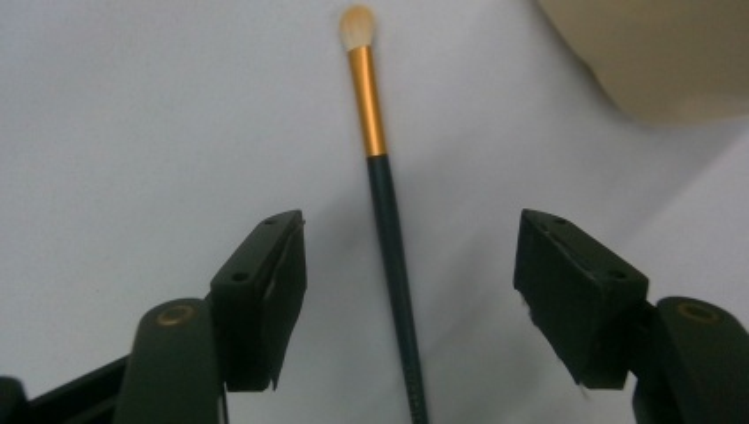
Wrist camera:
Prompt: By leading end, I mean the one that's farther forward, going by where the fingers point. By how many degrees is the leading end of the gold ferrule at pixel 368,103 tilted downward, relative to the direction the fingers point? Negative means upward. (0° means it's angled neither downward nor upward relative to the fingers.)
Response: -75

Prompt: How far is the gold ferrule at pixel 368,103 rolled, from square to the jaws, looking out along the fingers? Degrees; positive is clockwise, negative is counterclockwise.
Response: -10

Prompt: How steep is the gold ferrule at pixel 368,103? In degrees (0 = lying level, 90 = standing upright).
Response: 1°

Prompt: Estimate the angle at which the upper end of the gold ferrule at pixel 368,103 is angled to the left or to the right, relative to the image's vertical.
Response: to the left by 9°

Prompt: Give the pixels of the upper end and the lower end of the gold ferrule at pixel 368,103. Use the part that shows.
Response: 359,47 and 376,155

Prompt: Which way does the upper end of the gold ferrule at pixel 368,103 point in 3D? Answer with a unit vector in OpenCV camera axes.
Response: [-0.16, -0.99, -0.04]

